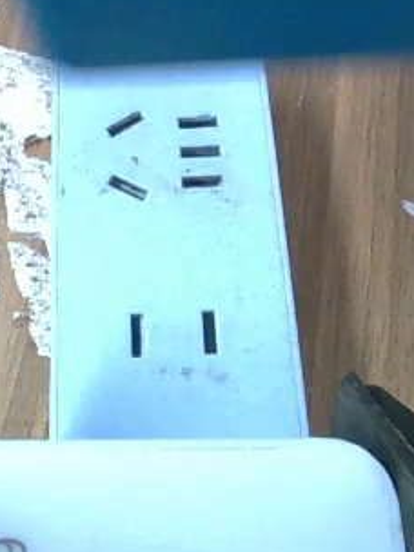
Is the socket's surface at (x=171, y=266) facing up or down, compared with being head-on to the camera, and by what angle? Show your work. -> Normal (right, down, forward): x=0.03, y=-0.25, z=-0.97
Result: 16 degrees up.
